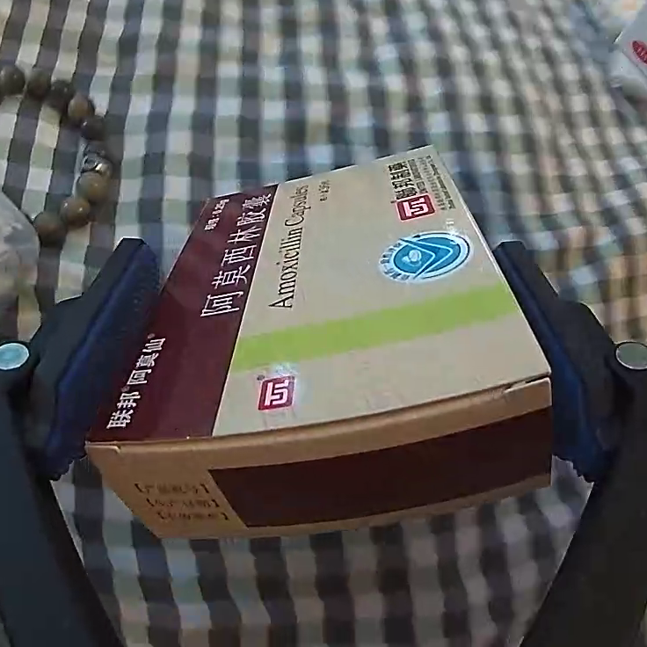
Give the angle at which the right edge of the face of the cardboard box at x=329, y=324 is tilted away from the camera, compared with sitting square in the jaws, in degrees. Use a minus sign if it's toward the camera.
-13
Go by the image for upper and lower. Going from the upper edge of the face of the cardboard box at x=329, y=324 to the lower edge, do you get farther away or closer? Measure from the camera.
closer
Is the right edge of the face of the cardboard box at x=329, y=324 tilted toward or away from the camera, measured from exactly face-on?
toward
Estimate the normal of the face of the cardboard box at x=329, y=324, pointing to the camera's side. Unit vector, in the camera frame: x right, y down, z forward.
x=-0.22, y=-0.80, z=-0.56
